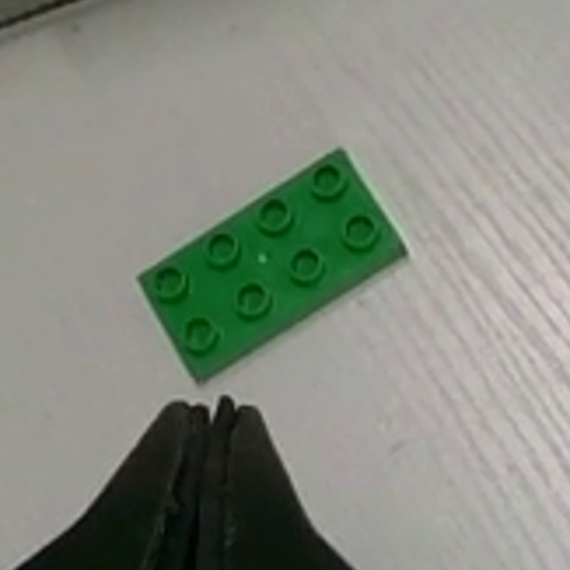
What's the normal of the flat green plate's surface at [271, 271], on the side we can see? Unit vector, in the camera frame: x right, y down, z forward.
x=-0.24, y=-0.21, z=-0.95

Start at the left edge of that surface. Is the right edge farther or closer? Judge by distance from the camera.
closer

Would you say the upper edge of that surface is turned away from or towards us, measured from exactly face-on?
away

